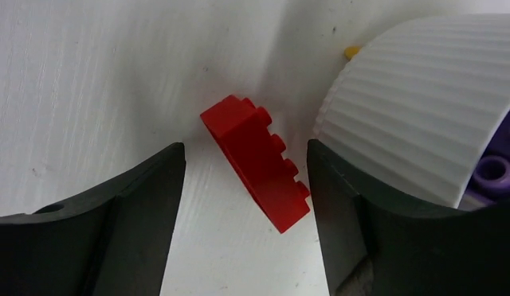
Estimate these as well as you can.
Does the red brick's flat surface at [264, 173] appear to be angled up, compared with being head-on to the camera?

No.

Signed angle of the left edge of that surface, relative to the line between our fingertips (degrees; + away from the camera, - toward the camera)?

-21

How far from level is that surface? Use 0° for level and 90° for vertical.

4°.

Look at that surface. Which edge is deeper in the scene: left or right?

The right edge.

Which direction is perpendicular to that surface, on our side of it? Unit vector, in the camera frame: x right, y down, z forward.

(0.35, 0.39, -0.85)

